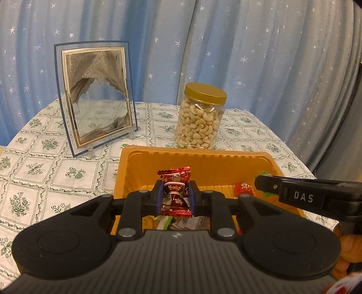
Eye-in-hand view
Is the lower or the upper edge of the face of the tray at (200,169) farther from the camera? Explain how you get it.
Normal (right, down, forward): [0.15, 0.44, -0.89]
Result: Lower.
